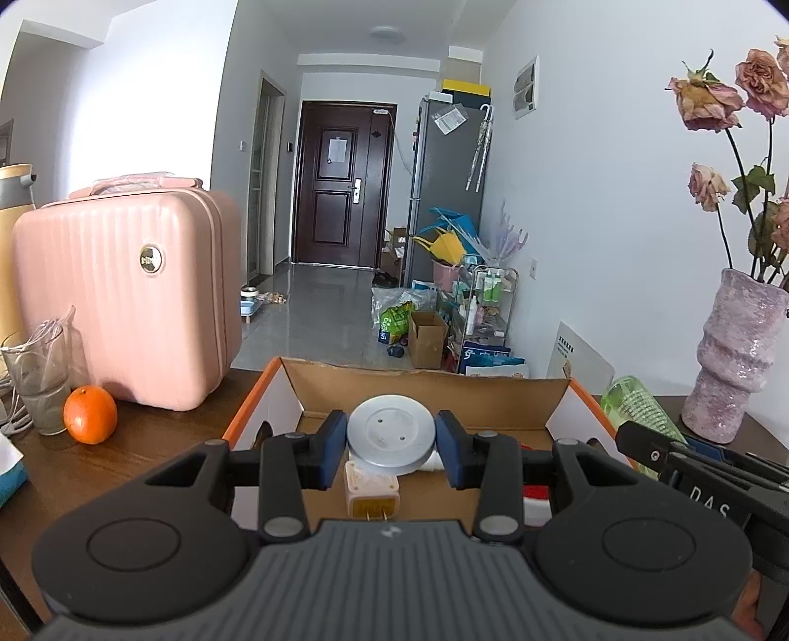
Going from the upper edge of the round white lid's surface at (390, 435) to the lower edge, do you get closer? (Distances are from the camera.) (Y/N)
Y
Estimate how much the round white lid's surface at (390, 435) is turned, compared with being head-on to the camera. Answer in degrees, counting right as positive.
-1
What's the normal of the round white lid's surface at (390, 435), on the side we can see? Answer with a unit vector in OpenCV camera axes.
(0.00, -0.79, -0.62)
